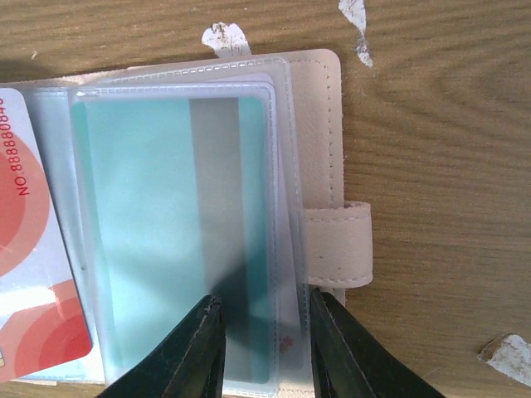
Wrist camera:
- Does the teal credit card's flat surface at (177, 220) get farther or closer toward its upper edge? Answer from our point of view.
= Closer
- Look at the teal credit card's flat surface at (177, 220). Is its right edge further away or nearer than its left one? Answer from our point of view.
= Nearer
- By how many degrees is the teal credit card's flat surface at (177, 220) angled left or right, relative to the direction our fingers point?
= Left by 12 degrees
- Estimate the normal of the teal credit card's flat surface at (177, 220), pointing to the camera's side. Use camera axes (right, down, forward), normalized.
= x=-0.21, y=0.20, z=-0.96
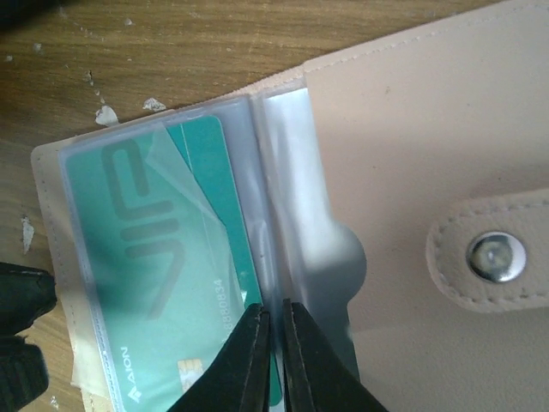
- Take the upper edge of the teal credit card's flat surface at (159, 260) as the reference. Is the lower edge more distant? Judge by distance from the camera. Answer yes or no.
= Yes
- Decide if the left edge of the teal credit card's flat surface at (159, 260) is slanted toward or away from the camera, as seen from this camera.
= Away from the camera
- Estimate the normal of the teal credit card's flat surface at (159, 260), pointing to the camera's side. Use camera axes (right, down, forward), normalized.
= x=-0.21, y=0.08, z=-0.97
